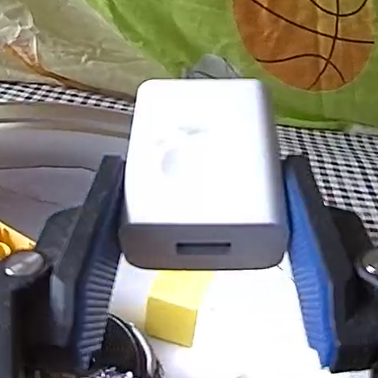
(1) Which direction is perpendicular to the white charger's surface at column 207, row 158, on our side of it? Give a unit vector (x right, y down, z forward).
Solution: (-0.07, -0.57, -0.82)
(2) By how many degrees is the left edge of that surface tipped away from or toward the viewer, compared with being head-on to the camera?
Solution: 3 deg away from the viewer.
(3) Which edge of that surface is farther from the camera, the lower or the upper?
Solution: The upper edge.
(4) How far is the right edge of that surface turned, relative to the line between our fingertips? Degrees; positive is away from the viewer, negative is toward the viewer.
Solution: -4
